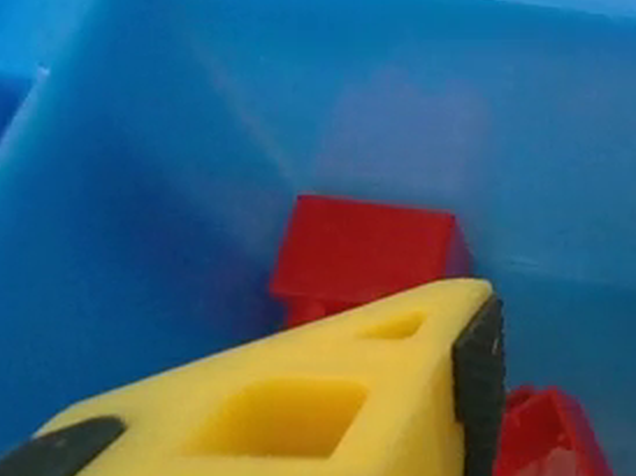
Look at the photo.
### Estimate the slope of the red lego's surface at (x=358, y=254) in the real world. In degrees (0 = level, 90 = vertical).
6°

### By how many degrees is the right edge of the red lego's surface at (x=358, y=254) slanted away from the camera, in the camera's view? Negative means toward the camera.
-12

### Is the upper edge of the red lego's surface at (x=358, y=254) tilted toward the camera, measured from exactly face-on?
nope

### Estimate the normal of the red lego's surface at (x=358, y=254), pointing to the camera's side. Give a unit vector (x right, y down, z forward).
[-0.24, -0.25, -0.94]

